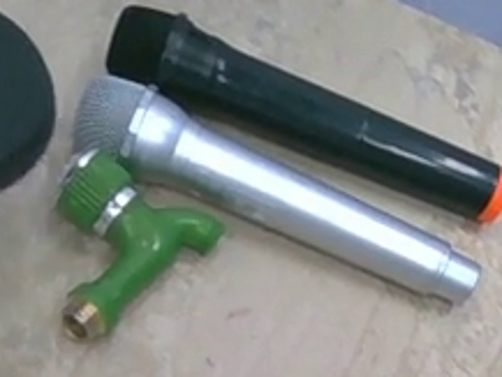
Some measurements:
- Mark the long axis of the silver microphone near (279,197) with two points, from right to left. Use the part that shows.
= (473,288) and (79,105)
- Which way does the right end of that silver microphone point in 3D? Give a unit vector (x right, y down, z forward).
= x=0.91, y=0.41, z=0.08
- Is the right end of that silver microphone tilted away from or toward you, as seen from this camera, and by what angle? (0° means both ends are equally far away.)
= away from me by 6 degrees
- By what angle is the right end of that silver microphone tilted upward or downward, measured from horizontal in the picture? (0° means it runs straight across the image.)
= downward by 25 degrees
